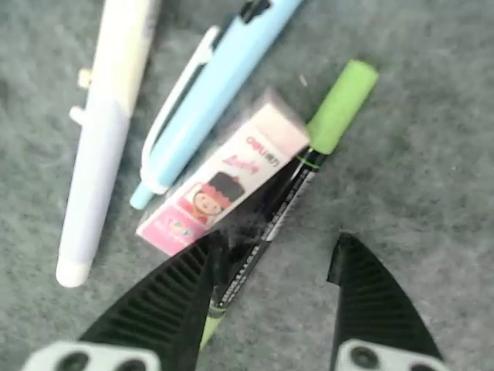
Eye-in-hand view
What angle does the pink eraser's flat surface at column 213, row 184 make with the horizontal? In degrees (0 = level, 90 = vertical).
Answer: 5°
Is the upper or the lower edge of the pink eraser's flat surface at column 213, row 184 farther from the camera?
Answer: the lower edge
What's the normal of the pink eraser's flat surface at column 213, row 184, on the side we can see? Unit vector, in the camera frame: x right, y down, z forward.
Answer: x=-0.05, y=0.55, z=-0.83
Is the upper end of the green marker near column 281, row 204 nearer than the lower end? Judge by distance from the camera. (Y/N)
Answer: Y
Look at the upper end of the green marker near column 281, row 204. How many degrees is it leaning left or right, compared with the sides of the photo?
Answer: 31° right
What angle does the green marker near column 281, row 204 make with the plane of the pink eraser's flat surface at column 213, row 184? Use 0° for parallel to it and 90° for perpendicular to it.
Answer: 7°
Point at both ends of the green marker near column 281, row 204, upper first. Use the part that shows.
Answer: column 365, row 63 and column 198, row 345
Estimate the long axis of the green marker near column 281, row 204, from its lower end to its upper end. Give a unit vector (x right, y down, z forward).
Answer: x=0.43, y=-0.81, z=-0.41
